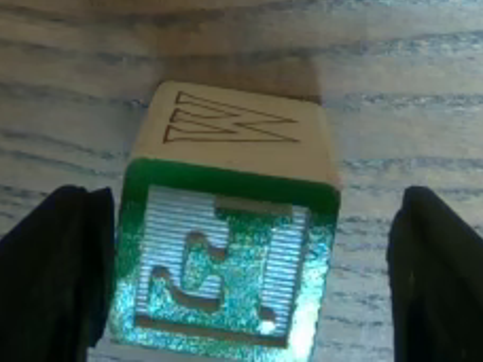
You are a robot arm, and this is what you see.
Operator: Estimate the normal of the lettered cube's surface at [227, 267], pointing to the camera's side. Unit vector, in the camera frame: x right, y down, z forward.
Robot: x=0.04, y=0.36, z=-0.93
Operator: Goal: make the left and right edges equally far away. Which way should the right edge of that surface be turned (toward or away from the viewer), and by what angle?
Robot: turn it 1 deg toward the viewer
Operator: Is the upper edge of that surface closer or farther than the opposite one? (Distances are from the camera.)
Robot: closer
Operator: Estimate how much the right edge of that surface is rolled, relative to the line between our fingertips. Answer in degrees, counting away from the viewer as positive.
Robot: 1
